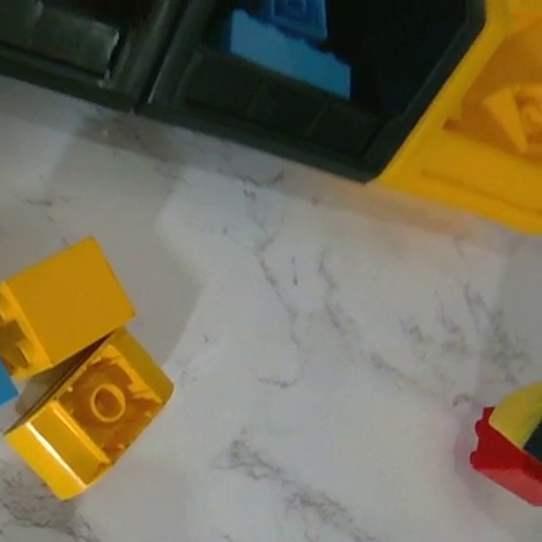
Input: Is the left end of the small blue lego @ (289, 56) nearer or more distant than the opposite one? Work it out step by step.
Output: Ends: left (224, 27); right (356, 85)
Axis, right to left (right, down, forward): (-0.75, -0.26, -0.61)
Result: Nearer
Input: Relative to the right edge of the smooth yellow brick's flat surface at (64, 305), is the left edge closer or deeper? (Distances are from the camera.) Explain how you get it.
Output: Normal (right, down, forward): (0.66, -0.28, -0.69)
Result: Closer
